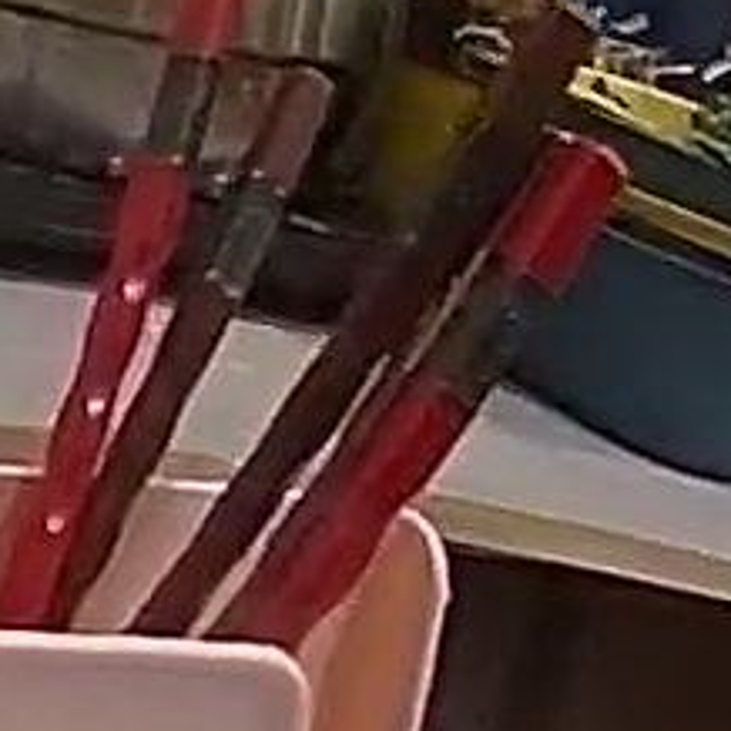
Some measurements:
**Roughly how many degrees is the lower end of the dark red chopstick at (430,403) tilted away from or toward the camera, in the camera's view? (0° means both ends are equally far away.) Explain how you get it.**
Ends: lower (242,658); upper (606,144)
Axis, upper to lower (right, down, forward): [-0.61, 0.79, -0.05]
Result: Toward by 3 degrees.

